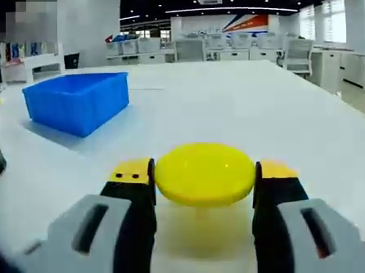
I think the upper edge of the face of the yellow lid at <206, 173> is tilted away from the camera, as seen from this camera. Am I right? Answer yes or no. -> yes
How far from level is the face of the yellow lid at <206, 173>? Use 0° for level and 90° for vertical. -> 6°
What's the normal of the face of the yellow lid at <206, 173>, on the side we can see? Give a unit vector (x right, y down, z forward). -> x=-0.05, y=-0.80, z=-0.60
